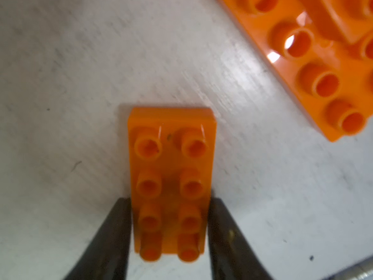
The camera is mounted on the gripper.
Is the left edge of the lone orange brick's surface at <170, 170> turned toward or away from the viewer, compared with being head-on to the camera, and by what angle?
1 deg toward
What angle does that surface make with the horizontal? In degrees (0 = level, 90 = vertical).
1 deg
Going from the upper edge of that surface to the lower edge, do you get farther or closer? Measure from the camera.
farther
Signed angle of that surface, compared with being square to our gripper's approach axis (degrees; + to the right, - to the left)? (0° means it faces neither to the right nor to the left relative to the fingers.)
0
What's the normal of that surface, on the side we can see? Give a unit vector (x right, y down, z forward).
x=0.08, y=0.53, z=-0.84
